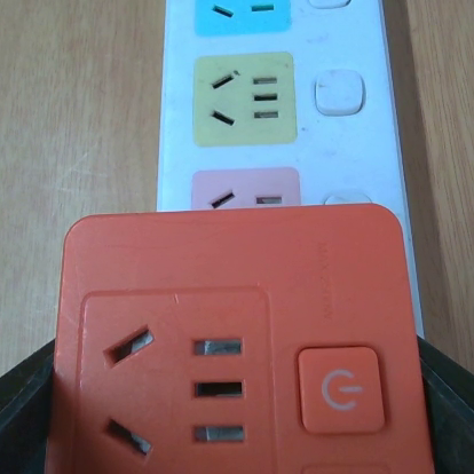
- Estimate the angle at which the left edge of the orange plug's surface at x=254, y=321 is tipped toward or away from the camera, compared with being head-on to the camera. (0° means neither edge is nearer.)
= 1 degree away
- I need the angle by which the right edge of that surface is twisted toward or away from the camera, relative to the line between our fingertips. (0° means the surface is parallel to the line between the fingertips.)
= 3 degrees toward
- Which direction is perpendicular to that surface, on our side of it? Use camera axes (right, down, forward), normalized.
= [-0.06, -0.22, -0.97]
